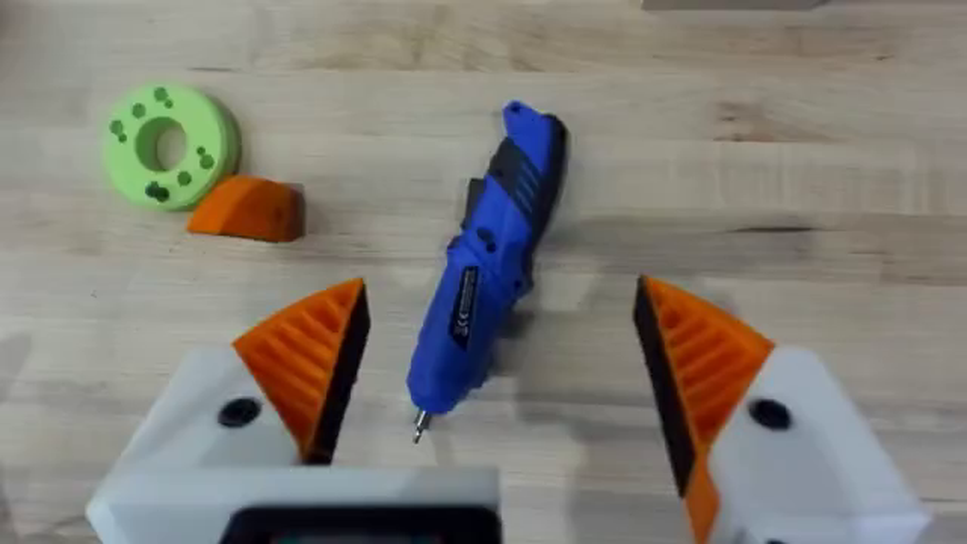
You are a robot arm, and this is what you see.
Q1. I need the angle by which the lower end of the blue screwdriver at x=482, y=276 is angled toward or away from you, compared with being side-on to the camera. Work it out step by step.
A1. Ends: lower x=415, y=442; upper x=549, y=114
Axis, upper to lower (right, down, forward): x=-0.38, y=0.93, z=-0.02
Result: Toward by 1 deg.

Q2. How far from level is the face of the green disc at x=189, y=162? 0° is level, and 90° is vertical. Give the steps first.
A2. Normal (right, down, forward): x=-0.08, y=0.00, z=-1.00
Up: x=-0.09, y=0.00, z=-1.00
Result: 0 deg.

